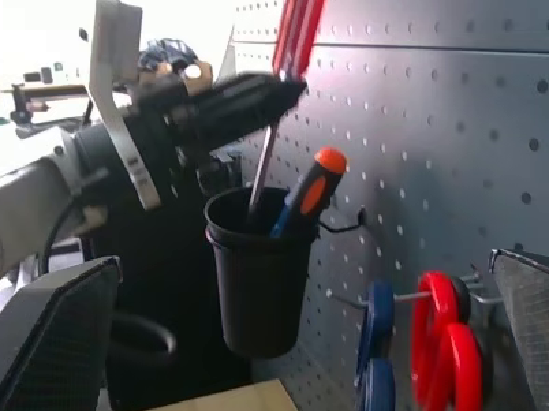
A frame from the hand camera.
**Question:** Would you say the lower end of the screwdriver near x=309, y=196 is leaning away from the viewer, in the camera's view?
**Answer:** Yes

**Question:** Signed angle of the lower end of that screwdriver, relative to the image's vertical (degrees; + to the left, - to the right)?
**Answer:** 34

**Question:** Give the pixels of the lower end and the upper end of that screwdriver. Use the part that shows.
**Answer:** x=279, y=241 and x=339, y=151

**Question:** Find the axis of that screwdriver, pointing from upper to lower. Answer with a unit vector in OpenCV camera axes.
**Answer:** x=-0.53, y=0.82, z=0.23

